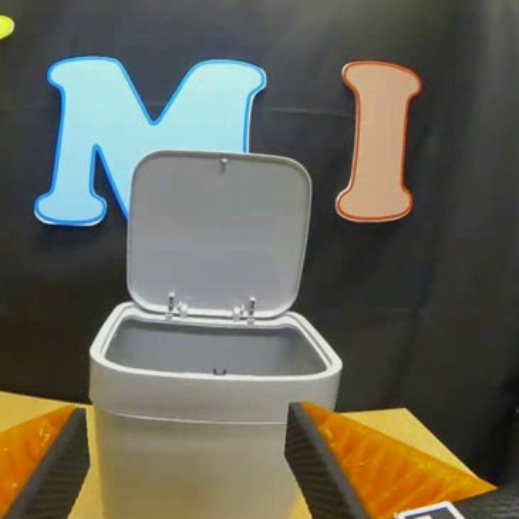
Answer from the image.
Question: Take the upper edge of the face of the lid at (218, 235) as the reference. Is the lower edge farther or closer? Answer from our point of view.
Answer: Farther.

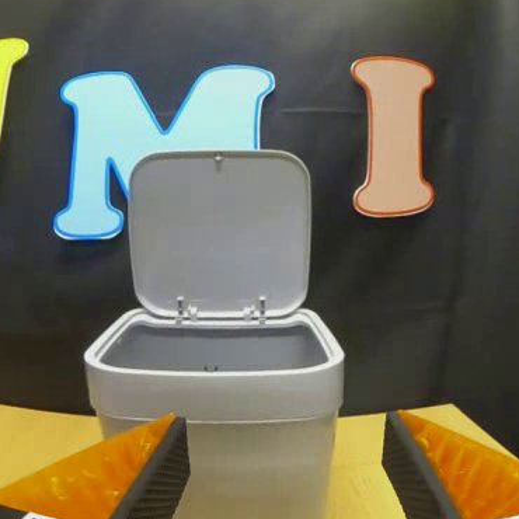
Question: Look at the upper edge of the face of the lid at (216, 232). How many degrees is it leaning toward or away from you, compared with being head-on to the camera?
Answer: 11 degrees toward me.

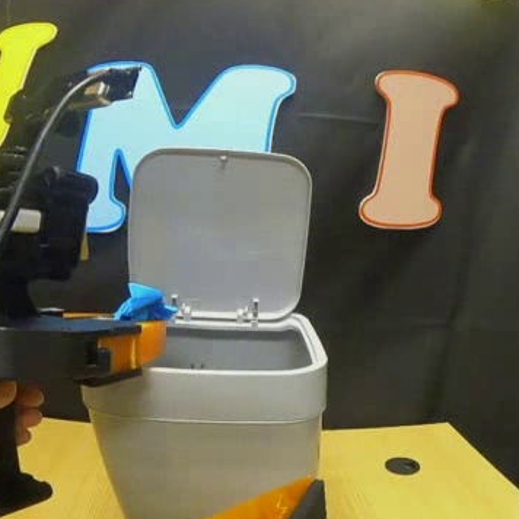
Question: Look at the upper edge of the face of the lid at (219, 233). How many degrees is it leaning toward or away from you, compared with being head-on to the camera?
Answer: 10 degrees toward me.

